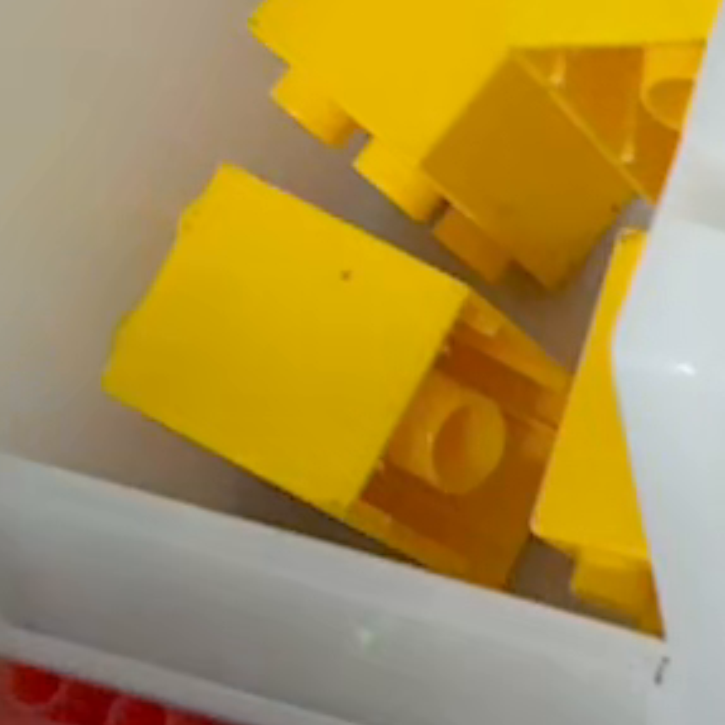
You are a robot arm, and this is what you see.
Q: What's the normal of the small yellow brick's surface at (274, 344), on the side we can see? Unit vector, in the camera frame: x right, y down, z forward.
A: x=-0.56, y=-0.37, z=-0.74
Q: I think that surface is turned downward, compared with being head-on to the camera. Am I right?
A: no
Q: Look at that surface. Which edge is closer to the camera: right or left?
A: the right edge
